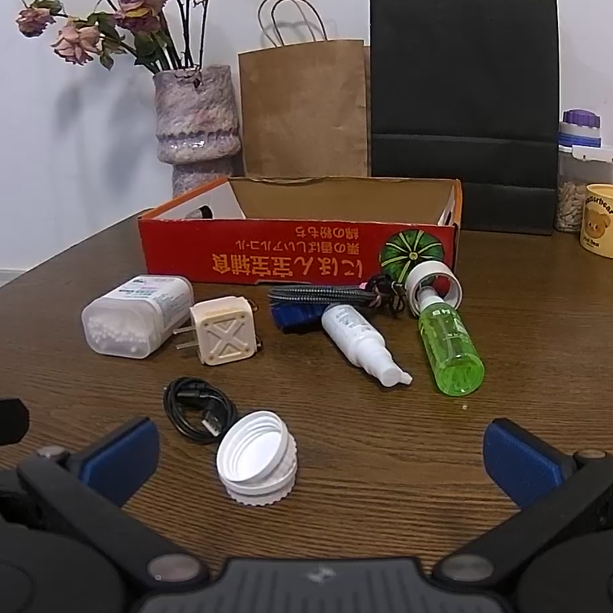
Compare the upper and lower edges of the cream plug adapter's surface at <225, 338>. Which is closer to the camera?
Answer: upper
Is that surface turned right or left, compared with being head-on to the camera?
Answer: right
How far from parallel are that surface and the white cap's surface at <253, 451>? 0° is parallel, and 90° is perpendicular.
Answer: 86 degrees
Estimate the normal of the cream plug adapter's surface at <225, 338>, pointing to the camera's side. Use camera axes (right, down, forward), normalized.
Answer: x=0.35, y=0.34, z=-0.87
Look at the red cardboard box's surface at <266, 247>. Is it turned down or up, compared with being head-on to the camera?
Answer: down
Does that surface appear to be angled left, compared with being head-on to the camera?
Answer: yes
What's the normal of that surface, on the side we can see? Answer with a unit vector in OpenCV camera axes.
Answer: x=-0.28, y=0.46, z=-0.84
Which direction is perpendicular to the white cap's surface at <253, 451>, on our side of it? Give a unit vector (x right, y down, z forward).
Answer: x=-0.37, y=-0.76, z=-0.53
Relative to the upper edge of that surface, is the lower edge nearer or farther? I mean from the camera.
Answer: nearer
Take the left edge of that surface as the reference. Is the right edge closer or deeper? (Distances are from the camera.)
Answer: closer
